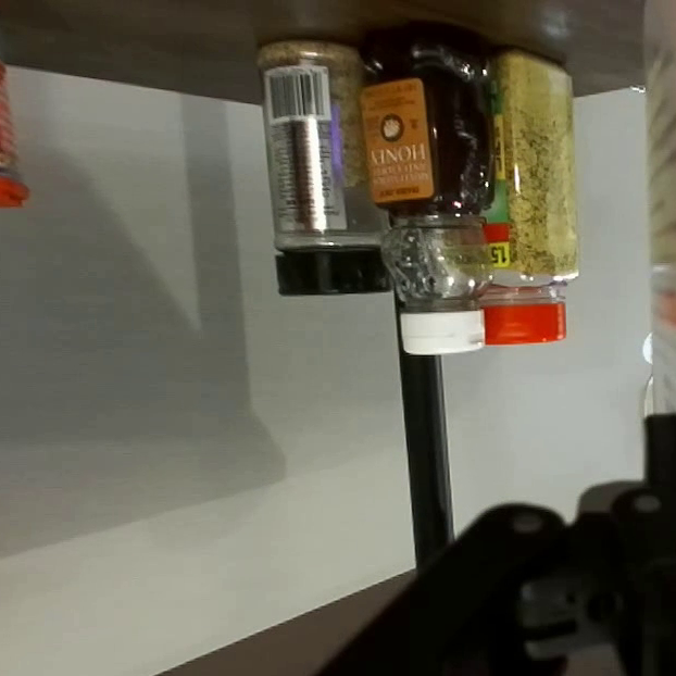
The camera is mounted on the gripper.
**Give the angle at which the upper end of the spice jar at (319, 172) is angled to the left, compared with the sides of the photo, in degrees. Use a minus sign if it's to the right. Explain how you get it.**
Ends: upper (301, 40); lower (335, 294)
Result: 7

